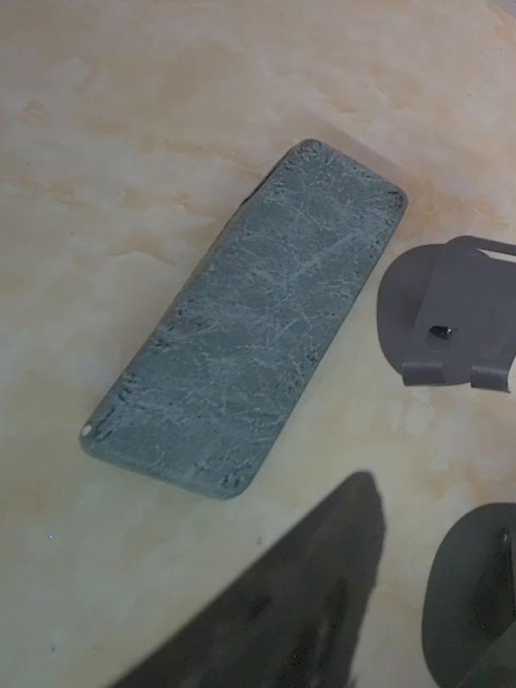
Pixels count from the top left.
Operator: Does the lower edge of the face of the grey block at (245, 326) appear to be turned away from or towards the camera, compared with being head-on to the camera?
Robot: Towards
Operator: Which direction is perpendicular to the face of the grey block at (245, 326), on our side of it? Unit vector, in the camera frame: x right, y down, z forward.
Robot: x=0.09, y=-0.17, z=-0.98
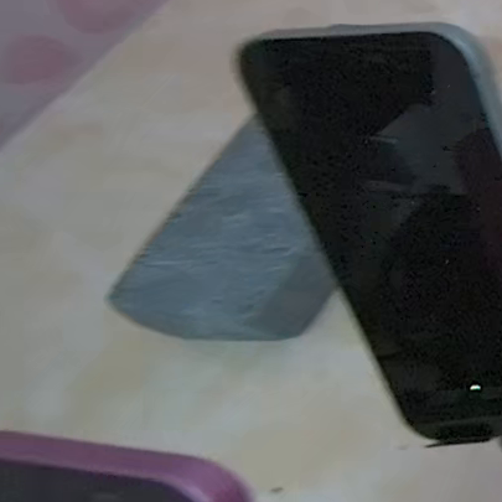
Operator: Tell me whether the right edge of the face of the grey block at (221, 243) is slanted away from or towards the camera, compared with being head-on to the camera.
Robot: Towards
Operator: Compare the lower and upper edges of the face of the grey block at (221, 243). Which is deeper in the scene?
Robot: Upper
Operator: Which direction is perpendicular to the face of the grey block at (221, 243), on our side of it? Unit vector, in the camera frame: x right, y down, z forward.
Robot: x=-0.53, y=-0.52, z=-0.67
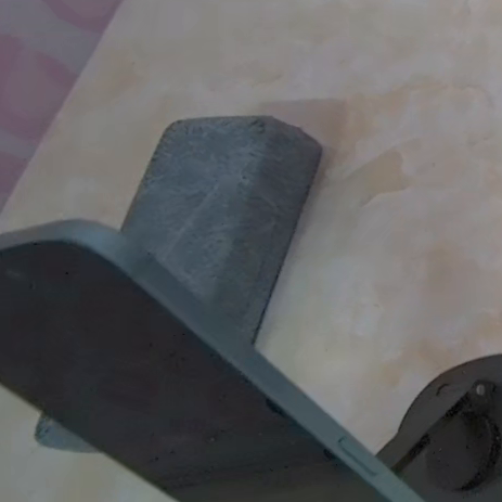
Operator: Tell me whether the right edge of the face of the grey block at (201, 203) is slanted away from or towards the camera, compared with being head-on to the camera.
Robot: Towards
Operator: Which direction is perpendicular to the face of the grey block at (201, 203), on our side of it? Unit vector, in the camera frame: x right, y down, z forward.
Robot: x=-0.71, y=-0.35, z=-0.61
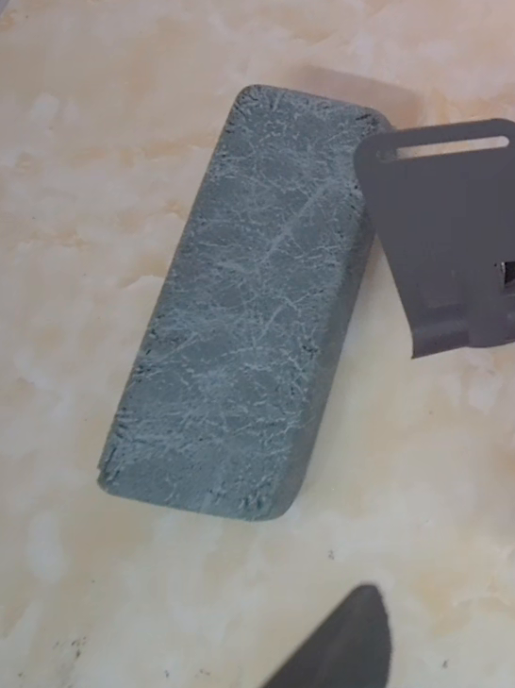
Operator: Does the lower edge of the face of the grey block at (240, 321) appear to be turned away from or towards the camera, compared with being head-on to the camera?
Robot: Towards
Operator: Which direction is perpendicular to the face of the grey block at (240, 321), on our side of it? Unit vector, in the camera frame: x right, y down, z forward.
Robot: x=-0.39, y=-0.16, z=-0.91
